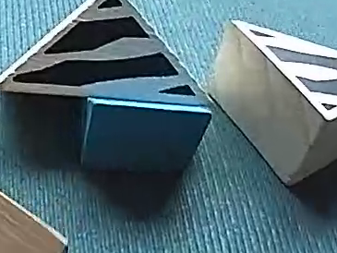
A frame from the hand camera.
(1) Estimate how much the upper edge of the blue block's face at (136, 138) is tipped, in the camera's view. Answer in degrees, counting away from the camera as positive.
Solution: -52
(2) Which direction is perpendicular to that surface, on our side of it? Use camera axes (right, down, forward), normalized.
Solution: x=0.10, y=0.77, z=-0.63
